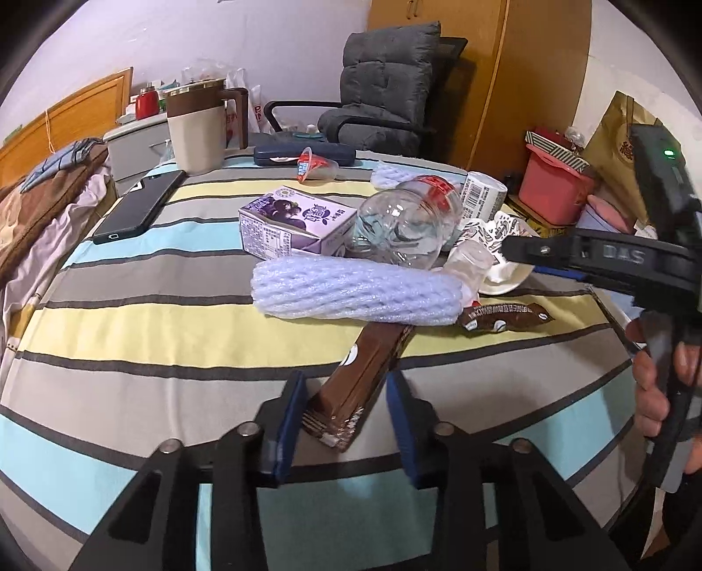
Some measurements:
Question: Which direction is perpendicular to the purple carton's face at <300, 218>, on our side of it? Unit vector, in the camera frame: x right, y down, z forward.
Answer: x=0.10, y=-0.70, z=-0.70

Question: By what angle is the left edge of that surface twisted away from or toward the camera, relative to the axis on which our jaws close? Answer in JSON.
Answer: {"direction": "toward", "degrees": 5}

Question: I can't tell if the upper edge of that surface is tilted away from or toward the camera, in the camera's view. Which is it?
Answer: away

